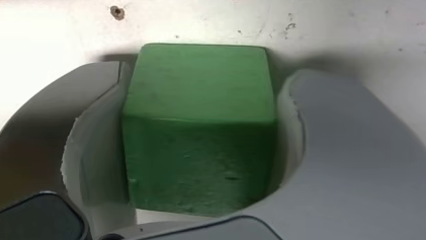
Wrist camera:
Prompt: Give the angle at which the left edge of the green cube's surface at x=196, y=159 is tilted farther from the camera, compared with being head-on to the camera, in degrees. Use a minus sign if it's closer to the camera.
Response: 3

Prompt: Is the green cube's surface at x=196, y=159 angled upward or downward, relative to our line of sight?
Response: downward

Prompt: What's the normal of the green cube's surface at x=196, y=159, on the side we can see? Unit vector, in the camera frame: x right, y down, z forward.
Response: x=0.00, y=0.58, z=-0.81

